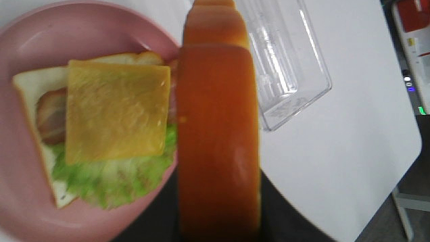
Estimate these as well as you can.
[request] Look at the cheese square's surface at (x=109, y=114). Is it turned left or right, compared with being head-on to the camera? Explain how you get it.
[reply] Normal (right, down, forward): (0.54, 0.01, -0.84)
Result: Right.
